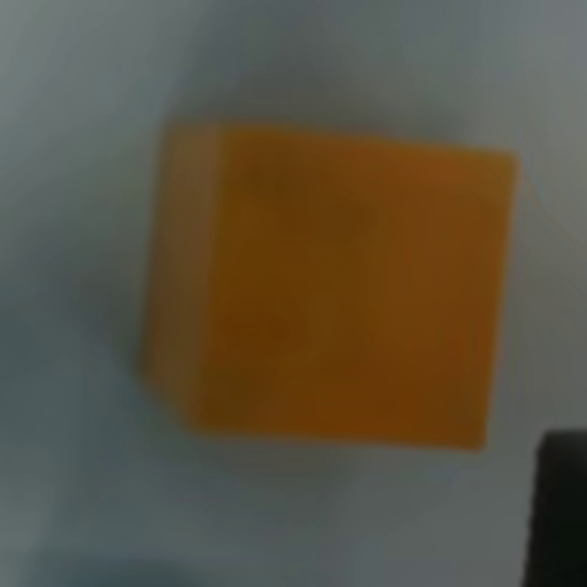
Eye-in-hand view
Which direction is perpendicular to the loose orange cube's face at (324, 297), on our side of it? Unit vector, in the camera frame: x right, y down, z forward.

x=0.34, y=0.04, z=-0.94

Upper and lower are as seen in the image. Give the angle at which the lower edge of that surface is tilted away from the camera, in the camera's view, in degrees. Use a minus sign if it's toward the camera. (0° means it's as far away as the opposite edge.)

3

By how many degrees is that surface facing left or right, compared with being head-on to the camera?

21° right.

